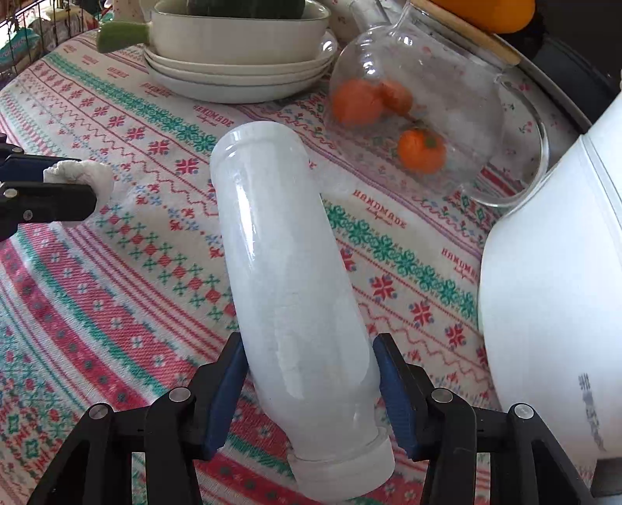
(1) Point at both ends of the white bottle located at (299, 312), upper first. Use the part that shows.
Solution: (245, 124) and (360, 495)
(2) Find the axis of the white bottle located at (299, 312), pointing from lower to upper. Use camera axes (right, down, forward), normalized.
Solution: x=-0.30, y=-0.89, z=0.34
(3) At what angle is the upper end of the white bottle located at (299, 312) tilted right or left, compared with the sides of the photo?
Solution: Left by 17°
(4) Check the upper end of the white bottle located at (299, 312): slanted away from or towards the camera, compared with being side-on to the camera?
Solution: Away from the camera
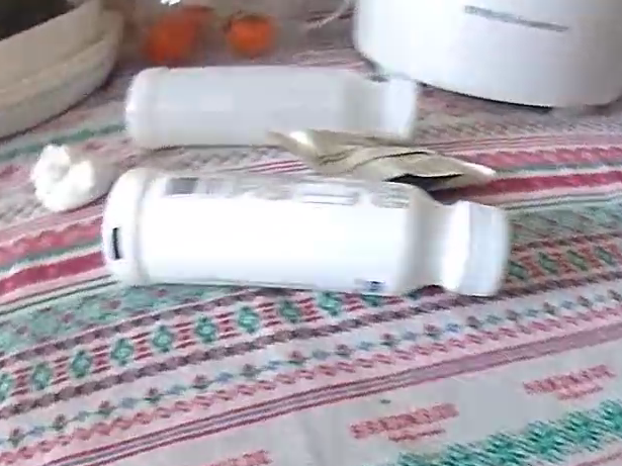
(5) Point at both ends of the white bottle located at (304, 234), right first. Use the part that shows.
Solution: (507, 259) and (102, 225)
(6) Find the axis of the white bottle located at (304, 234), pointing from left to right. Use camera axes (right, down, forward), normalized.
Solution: x=0.99, y=0.11, z=-0.05
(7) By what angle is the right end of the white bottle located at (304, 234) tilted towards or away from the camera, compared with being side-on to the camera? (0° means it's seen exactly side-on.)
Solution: Towards the camera by 4°
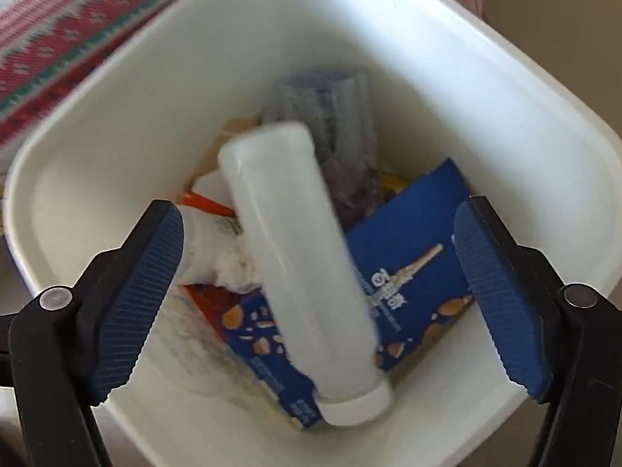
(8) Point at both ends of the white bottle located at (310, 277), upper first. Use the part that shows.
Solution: (257, 127) and (369, 421)
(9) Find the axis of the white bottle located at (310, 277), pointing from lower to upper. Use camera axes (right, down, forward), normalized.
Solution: x=-0.33, y=-0.93, z=-0.15
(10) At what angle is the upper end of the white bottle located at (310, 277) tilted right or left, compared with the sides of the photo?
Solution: Left by 21°
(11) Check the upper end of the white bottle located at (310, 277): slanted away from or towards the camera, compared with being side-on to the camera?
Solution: Towards the camera
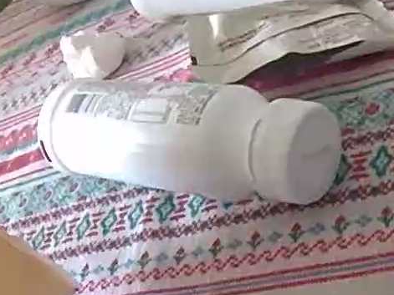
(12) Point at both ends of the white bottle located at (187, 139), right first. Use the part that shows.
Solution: (339, 160) and (38, 122)
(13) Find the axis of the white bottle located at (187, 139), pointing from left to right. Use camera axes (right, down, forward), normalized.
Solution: x=0.76, y=0.11, z=-0.64
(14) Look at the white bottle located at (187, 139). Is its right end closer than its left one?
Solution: Yes
